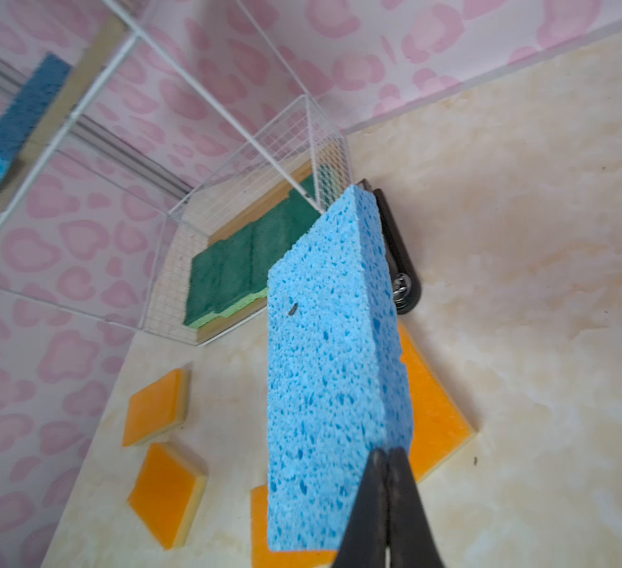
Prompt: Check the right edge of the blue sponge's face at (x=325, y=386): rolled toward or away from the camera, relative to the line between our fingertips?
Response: Toward.

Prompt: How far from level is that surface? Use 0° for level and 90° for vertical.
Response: 15°.

